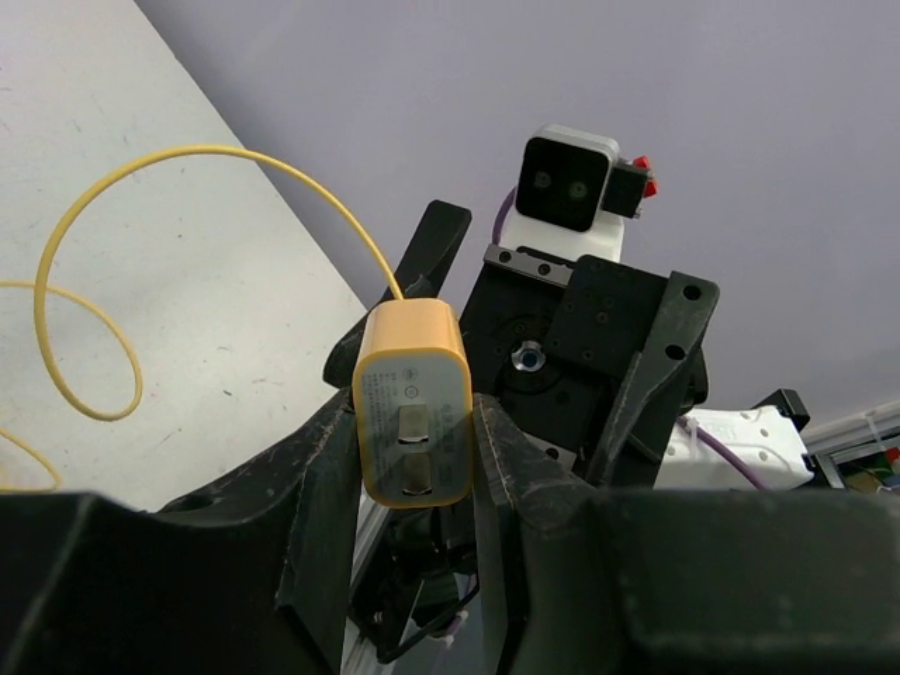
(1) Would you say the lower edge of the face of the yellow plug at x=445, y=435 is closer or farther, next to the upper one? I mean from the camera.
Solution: farther
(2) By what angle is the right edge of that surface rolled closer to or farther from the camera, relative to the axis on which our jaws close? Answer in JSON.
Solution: {"direction": "farther", "degrees": 1}
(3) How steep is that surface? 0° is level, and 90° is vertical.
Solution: 70 degrees
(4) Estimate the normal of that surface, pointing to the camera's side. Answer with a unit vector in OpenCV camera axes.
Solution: (0.03, 0.25, -0.97)
